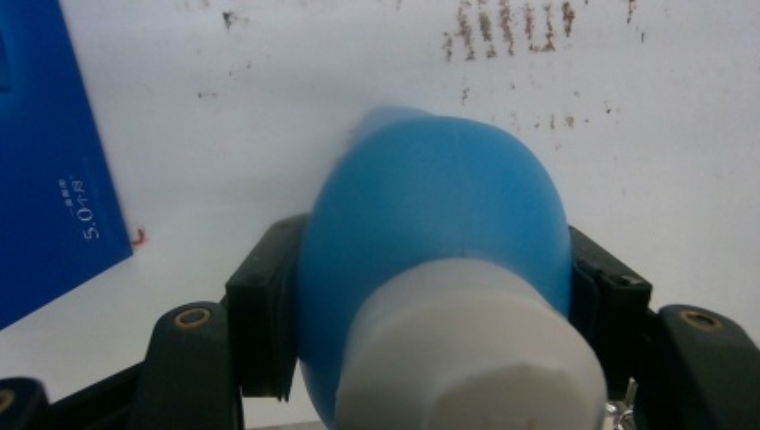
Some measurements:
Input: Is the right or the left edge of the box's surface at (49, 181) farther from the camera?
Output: the right edge
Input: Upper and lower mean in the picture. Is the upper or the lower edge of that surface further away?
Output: the upper edge
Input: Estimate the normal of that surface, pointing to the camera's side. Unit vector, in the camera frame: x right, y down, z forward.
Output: (0.99, -0.11, -0.02)
